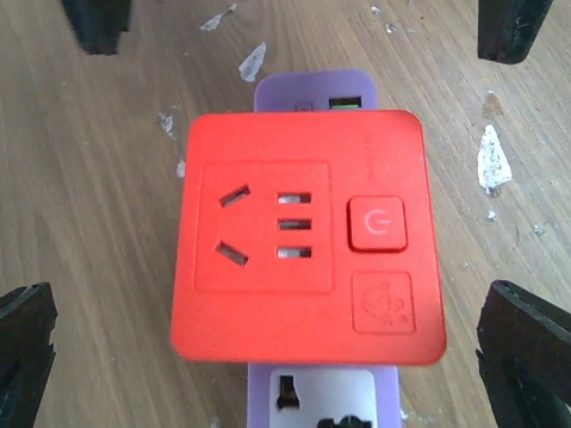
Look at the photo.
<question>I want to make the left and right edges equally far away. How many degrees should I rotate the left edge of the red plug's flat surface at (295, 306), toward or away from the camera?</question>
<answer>Turn it 3° toward the camera.</answer>
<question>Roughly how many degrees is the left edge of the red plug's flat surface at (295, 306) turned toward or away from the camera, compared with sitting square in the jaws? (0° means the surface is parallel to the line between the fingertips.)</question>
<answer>6° away.</answer>
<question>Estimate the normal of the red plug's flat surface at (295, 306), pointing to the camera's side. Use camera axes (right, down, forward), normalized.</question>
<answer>[-0.07, -0.25, -0.97]</answer>
